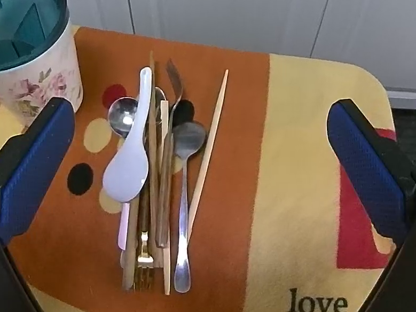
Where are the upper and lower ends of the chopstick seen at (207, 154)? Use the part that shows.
(227, 70) and (185, 237)
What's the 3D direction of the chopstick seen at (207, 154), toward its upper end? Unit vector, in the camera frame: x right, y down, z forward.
[0.21, -0.88, 0.43]
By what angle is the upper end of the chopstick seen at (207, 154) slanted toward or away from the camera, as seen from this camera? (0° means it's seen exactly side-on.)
away from the camera by 28°
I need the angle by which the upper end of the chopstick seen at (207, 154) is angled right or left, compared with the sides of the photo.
right by 14°
